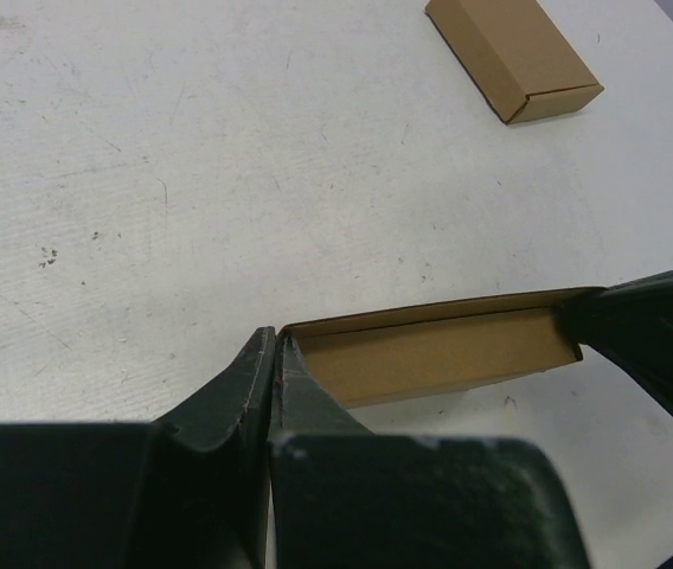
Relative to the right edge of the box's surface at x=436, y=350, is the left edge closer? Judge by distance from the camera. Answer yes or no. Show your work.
Normal (right, down, forward): [0.35, -0.07, -0.93]
Result: yes

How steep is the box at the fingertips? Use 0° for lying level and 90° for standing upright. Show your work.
Ends: right x=605, y=320; left x=287, y=373
Axis, left to right (right, down, forward): [0.93, -0.11, 0.36]
Up: [0.30, -0.40, -0.87]
Result: 1 degree

